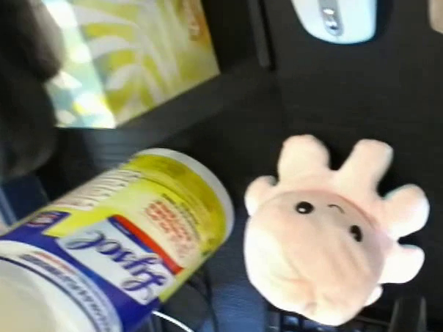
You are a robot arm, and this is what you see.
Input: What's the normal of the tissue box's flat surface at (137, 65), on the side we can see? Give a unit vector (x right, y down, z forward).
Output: [0.86, 0.06, -0.51]
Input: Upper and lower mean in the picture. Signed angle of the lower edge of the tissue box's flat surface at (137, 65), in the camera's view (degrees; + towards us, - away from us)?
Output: 0
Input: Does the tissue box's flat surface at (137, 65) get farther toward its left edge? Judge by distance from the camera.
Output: No
